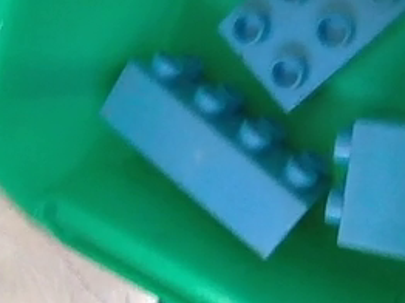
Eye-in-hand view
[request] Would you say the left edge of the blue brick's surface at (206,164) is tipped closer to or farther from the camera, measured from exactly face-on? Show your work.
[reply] Normal (right, down, forward): (-0.38, 0.15, -0.91)
Result: Farther from the camera.
